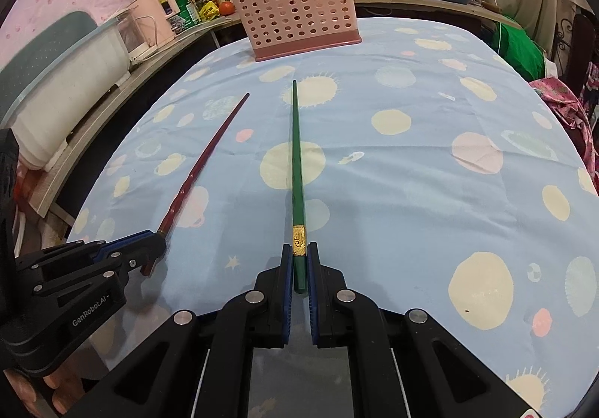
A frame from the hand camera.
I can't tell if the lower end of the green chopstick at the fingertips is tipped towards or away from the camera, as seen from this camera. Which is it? towards the camera
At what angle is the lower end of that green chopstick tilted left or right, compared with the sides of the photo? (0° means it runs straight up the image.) right by 2°
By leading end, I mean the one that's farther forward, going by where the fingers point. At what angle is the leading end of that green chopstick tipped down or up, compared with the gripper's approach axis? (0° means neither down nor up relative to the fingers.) up by 37°
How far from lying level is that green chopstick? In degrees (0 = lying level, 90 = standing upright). 2°
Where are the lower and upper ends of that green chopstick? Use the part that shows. [301, 294] and [294, 80]
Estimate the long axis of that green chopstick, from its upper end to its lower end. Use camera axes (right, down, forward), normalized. (0.03, 0.82, -0.56)
